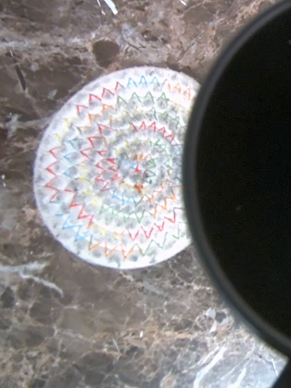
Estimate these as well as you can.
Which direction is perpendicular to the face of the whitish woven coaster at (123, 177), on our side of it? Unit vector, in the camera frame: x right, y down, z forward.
[-0.61, -0.07, -0.79]
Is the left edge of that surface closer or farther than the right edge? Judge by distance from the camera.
Farther.
